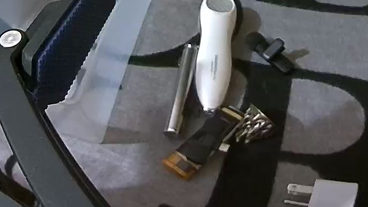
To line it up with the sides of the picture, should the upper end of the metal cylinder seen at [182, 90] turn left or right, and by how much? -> turn it 12 degrees left
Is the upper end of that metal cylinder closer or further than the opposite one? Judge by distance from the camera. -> further
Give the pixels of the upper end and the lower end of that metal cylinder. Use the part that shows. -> [192, 44] and [172, 135]
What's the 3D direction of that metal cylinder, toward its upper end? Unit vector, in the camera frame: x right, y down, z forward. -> (0.18, -0.85, 0.49)
